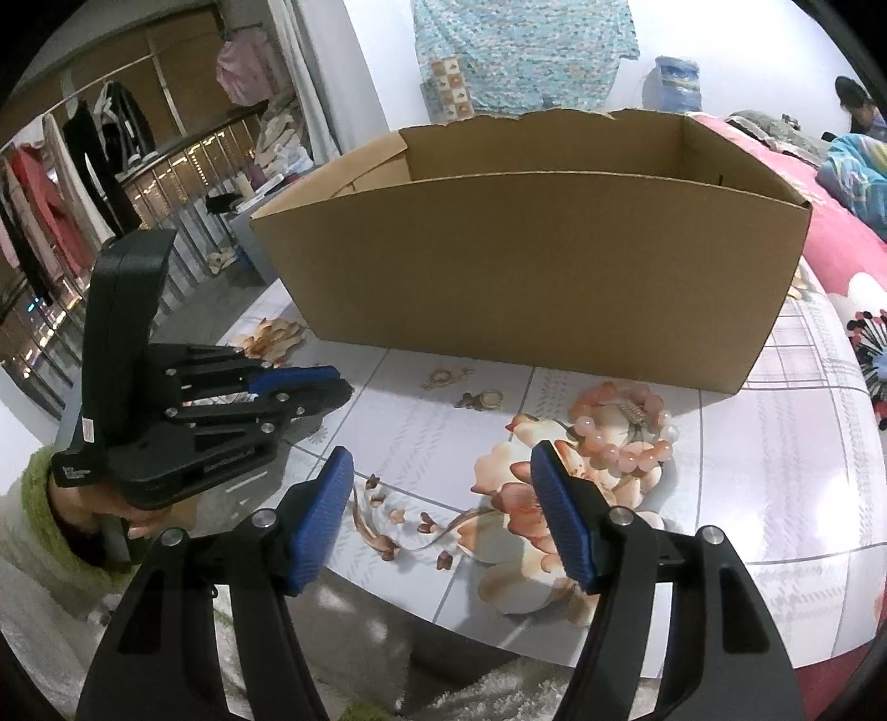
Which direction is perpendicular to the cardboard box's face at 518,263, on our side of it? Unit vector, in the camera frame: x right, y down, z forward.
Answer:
[-0.36, 0.76, -0.54]
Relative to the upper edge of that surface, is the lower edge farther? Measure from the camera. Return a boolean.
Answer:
true
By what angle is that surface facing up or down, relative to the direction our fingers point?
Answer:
41 degrees down
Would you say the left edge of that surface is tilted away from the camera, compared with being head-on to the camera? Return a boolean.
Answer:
true
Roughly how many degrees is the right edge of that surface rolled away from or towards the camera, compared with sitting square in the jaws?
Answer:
21 degrees towards
